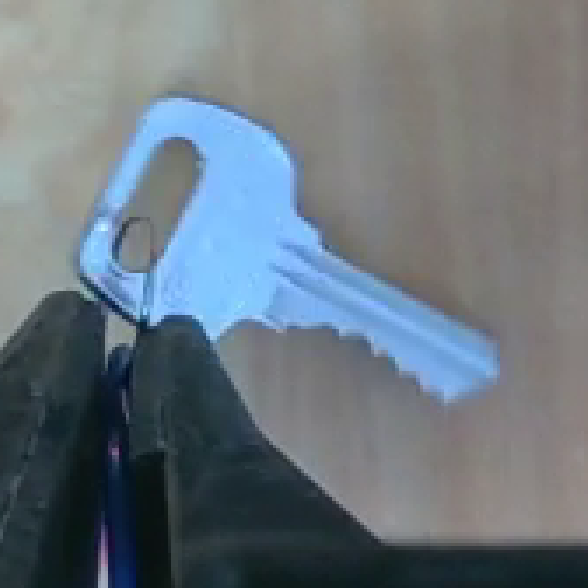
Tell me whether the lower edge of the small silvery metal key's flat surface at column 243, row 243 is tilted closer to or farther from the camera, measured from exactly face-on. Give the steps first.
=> Normal (right, down, forward): x=0.09, y=0.52, z=-0.85
Result: Farther from the camera
